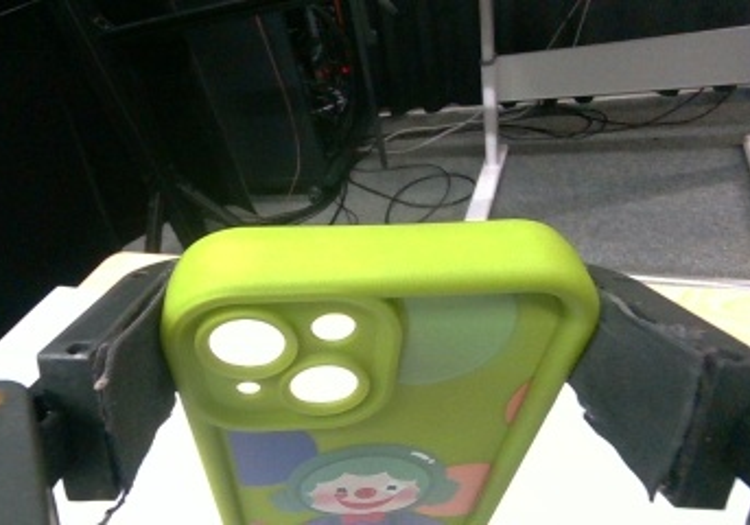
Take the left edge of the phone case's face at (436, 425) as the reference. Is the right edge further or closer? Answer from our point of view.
further
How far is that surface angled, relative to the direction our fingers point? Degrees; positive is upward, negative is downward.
-17
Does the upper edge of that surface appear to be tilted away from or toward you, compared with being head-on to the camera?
toward me
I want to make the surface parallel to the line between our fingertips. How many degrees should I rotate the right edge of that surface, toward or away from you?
turn it toward me by 3°
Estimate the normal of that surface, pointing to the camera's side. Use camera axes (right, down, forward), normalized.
x=0.14, y=0.58, z=-0.80
